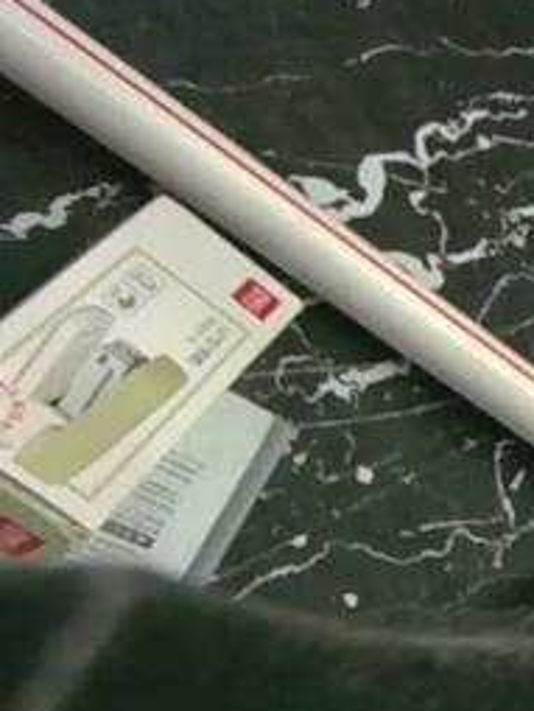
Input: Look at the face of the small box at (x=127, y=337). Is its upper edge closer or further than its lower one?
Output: Further.
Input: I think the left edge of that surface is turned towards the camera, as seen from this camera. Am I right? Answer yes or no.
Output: Yes.
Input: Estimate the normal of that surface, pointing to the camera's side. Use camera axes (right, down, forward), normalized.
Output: x=0.55, y=-0.43, z=-0.72
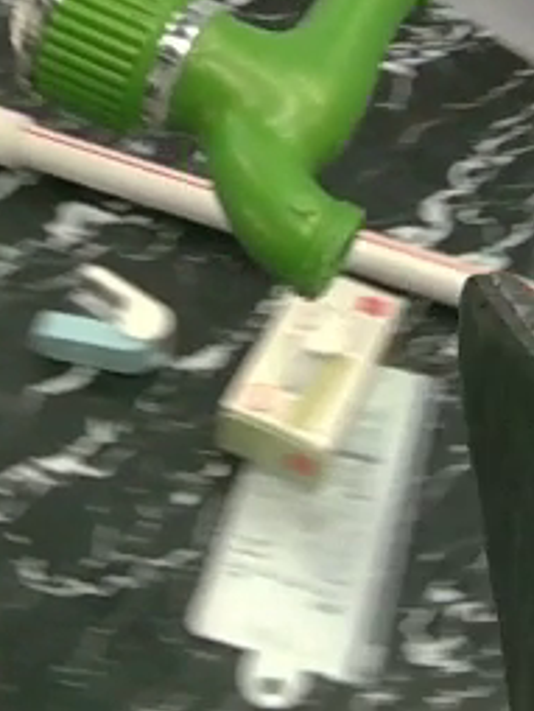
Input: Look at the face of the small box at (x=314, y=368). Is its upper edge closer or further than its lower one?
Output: Further.
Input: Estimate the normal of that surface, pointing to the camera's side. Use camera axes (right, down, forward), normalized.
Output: x=0.14, y=-0.62, z=-0.77
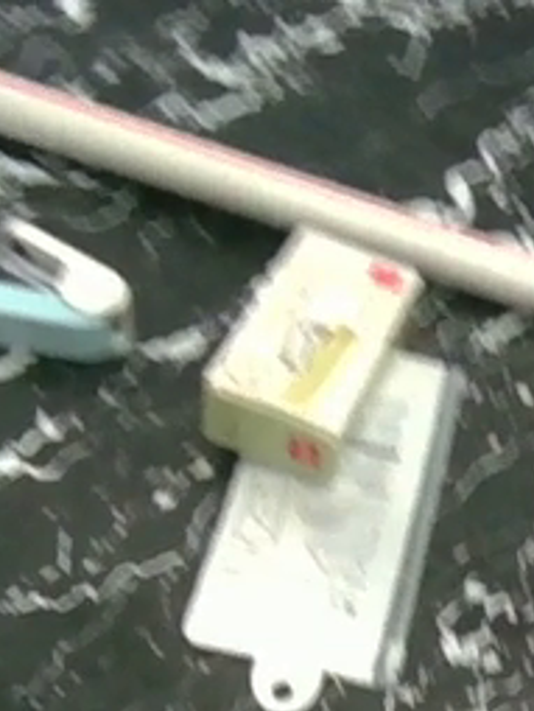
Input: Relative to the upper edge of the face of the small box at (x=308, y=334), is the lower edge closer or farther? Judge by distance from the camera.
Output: Closer.
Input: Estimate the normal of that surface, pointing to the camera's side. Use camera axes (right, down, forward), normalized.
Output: x=0.11, y=-0.70, z=-0.70
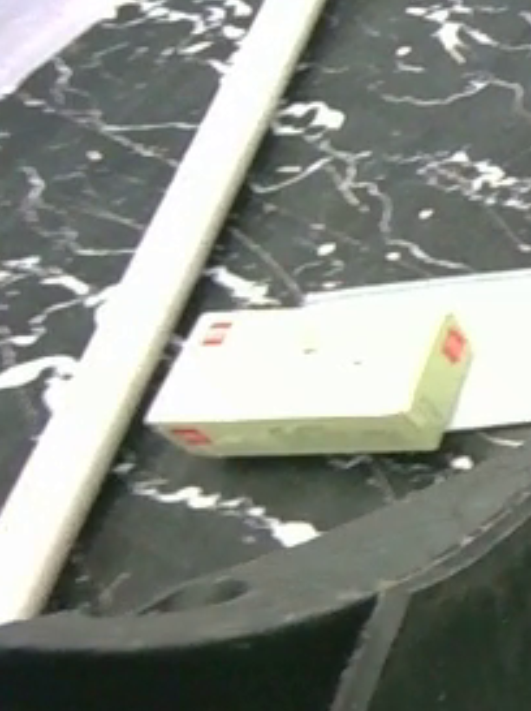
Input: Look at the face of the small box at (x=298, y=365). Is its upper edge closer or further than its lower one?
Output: Further.
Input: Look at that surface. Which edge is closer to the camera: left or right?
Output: Right.
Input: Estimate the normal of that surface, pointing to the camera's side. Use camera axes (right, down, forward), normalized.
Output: x=-0.53, y=-0.53, z=-0.66
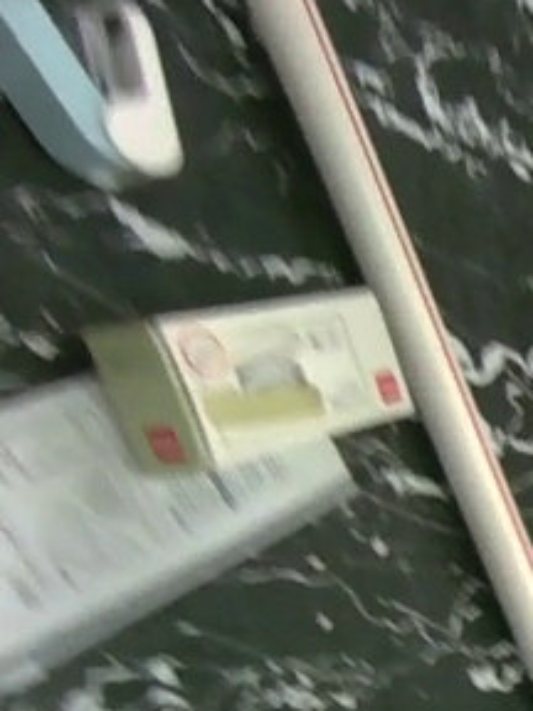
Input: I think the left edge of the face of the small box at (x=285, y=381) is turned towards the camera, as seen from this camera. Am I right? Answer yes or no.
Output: Yes.
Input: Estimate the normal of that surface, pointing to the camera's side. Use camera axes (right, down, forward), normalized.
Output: x=0.70, y=-0.16, z=-0.70
